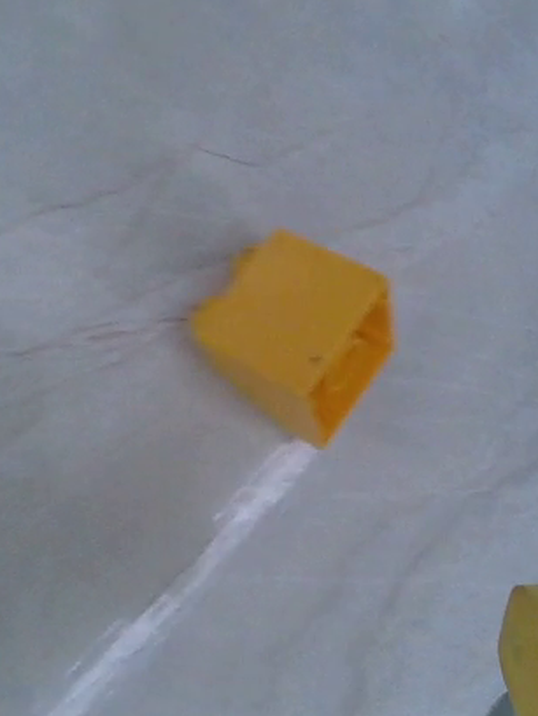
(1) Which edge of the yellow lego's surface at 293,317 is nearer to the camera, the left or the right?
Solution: the right edge
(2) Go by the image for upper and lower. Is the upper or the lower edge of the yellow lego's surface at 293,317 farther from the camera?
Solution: the upper edge
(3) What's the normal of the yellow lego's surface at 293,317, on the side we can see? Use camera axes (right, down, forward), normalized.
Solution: [-0.22, -0.44, -0.87]
